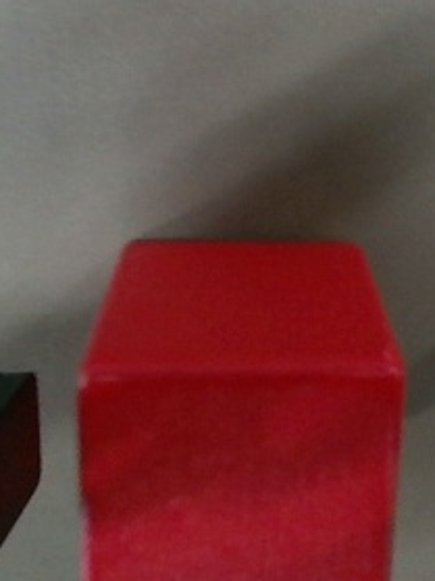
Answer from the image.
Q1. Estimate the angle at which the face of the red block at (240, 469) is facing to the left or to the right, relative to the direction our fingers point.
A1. right by 7 degrees

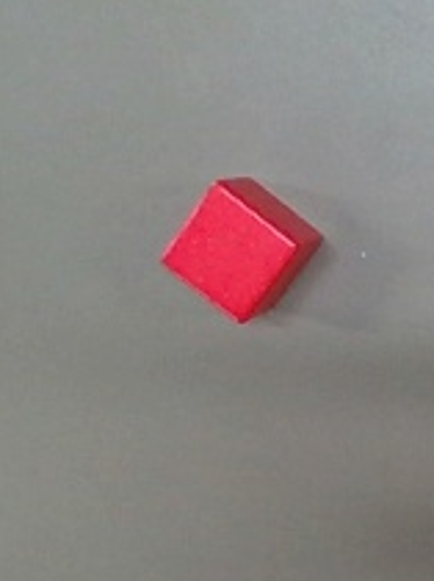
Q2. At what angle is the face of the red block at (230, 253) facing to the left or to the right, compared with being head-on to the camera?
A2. left by 19 degrees

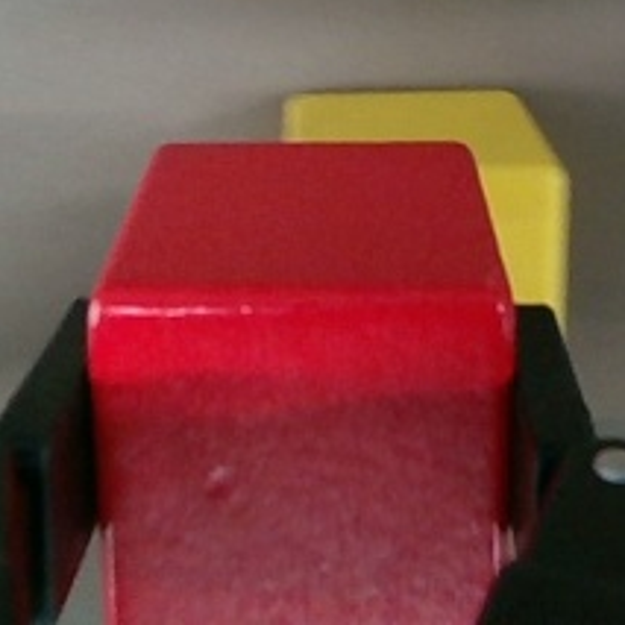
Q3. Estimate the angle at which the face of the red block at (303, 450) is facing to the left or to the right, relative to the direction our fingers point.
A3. right by 2 degrees

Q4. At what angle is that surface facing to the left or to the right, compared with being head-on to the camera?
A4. left by 2 degrees

